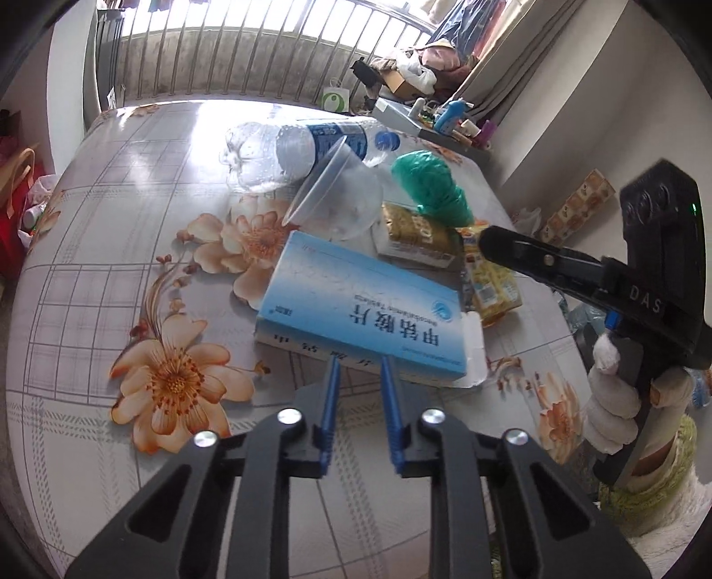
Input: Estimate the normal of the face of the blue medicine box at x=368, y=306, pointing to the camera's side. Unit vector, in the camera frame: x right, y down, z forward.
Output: x=0.34, y=-0.54, z=-0.77
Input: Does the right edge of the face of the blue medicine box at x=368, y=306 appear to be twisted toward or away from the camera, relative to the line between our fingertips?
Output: Away.
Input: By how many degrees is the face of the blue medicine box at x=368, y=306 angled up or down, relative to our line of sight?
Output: 32° up.
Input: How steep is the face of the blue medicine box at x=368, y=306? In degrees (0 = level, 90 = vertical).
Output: 3°.
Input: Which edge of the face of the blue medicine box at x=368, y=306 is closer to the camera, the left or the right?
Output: Left.
